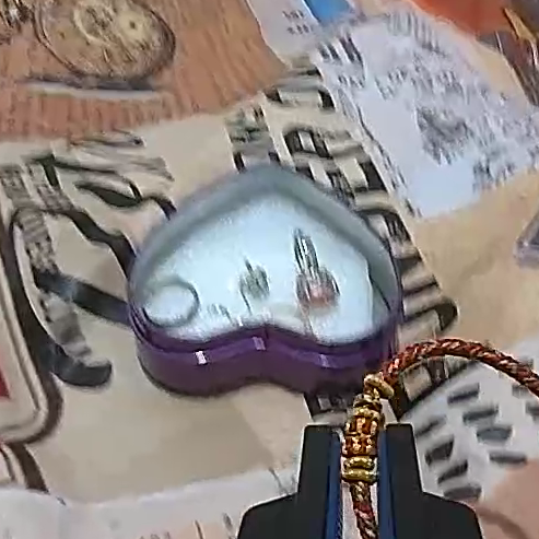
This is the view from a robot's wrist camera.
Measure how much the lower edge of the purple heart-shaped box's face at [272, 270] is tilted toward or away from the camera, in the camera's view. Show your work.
Normal (right, down, forward): [-0.06, -0.66, -0.74]
Result: Toward the camera by 42°
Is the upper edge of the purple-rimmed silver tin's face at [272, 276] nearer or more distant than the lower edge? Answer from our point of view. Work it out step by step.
Normal (right, down, forward): [-0.06, -0.67, -0.74]
Result: More distant
